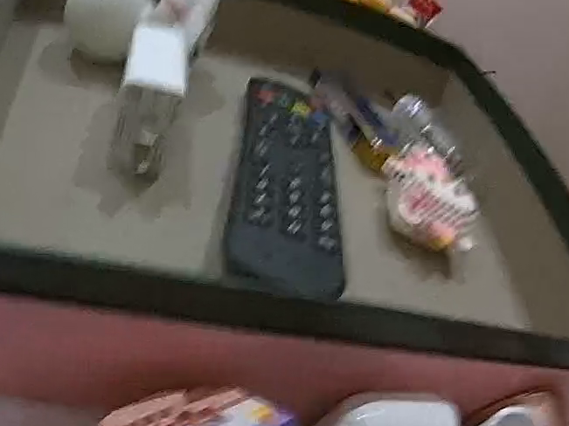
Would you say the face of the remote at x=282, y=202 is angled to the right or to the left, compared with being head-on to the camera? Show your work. Normal (right, down, forward): [0.42, -0.71, -0.56]
Result: to the right
